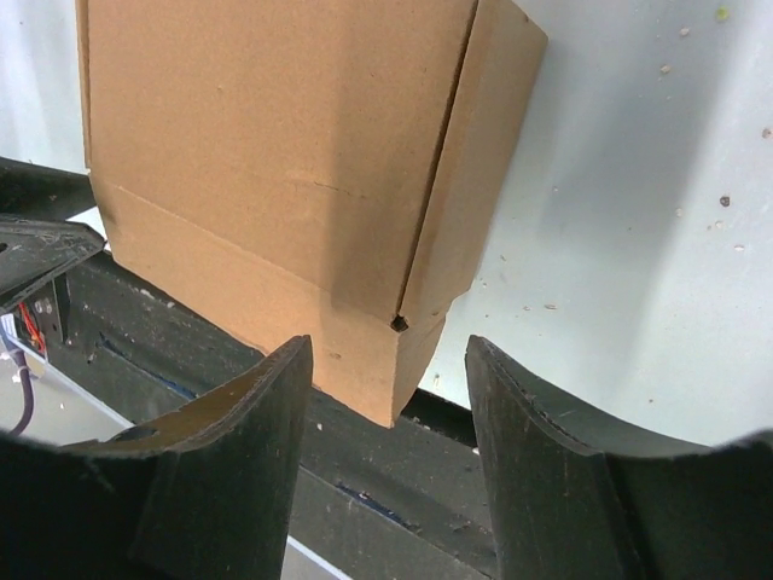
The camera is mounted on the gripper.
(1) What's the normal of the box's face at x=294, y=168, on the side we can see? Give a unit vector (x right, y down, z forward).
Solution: (-0.54, 0.29, -0.79)
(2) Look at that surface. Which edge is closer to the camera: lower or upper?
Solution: Upper
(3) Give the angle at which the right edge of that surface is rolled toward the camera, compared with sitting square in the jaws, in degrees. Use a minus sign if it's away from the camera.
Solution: 32
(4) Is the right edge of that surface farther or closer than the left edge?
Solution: Closer
